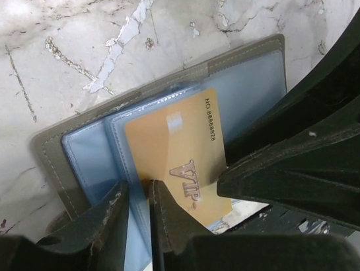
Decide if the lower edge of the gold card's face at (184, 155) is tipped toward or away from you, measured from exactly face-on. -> away from me
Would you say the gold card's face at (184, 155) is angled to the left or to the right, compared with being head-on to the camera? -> to the right
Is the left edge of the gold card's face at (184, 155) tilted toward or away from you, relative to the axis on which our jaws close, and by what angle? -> 28 degrees toward me
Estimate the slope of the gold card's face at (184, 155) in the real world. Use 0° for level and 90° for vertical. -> 5 degrees
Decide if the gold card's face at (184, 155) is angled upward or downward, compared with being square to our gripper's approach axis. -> upward
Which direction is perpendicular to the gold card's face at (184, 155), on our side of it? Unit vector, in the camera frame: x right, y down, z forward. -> (0.54, 0.23, -0.81)
